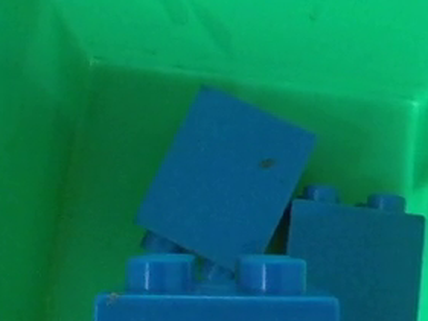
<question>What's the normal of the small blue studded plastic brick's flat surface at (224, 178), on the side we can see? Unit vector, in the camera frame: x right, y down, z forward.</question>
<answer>(-0.03, -0.22, -0.97)</answer>
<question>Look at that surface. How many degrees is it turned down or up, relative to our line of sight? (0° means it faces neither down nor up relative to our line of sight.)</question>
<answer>11 deg up.</answer>
